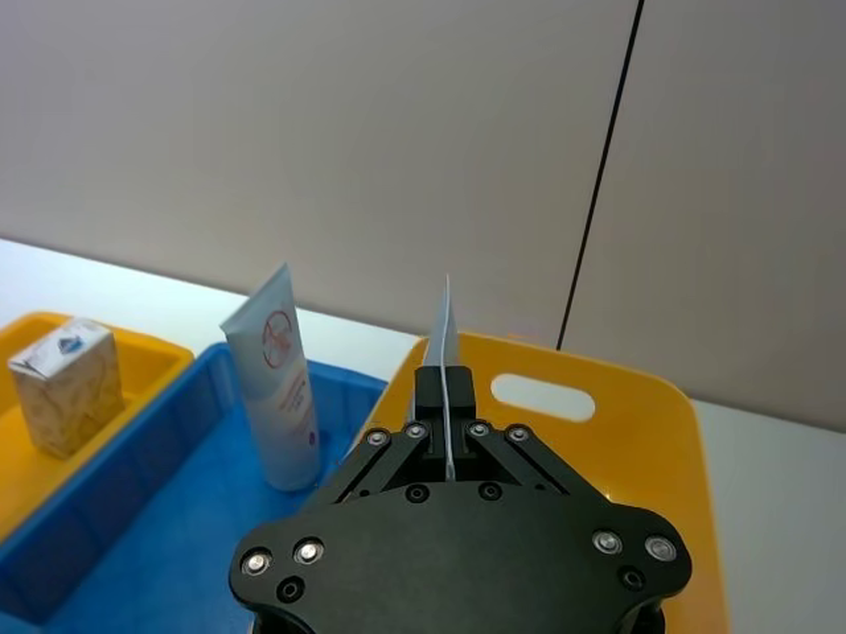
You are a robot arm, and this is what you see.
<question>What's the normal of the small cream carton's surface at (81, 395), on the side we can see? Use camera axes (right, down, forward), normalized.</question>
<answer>x=0.91, y=0.40, z=-0.10</answer>
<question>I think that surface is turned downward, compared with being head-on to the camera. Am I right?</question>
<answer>Yes</answer>
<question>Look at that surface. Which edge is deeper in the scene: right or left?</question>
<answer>Right</answer>
